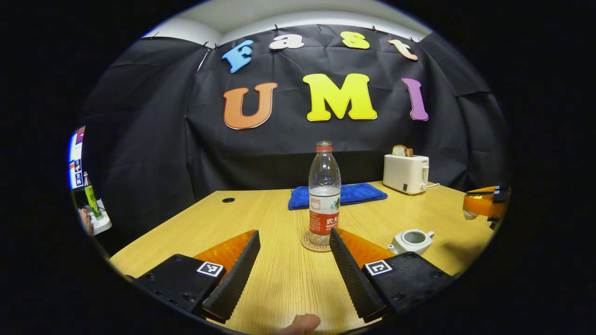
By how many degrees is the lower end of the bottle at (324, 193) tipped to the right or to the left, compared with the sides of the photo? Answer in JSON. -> {"direction": "left", "degrees": 1}
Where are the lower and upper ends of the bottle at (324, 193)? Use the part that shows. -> (321, 245) and (324, 141)
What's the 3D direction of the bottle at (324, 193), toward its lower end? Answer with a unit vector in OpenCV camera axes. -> x=0.01, y=1.00, z=0.05
